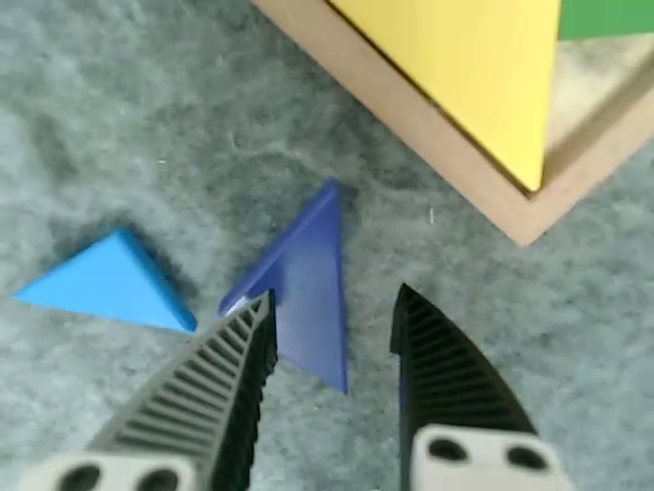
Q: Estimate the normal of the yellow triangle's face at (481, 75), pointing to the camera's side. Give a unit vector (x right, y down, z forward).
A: x=0.02, y=0.51, z=-0.86
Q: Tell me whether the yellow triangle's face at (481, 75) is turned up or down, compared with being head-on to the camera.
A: down
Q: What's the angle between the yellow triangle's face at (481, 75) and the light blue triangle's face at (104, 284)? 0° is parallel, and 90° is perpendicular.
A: 5 degrees
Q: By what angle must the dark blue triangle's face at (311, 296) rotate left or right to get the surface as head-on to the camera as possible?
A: turn it right by 2 degrees
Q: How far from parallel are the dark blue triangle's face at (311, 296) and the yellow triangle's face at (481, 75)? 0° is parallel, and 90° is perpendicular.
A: 1 degree
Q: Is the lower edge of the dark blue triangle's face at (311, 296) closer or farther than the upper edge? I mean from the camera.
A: farther
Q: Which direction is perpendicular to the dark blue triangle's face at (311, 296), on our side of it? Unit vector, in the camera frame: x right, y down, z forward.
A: x=0.00, y=0.50, z=-0.86
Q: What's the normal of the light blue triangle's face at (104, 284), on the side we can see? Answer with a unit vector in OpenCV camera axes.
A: x=-0.01, y=0.43, z=-0.90
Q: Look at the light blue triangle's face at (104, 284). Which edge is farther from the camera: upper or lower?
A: lower
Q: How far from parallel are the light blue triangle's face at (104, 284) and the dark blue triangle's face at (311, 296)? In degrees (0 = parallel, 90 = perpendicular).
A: 5 degrees
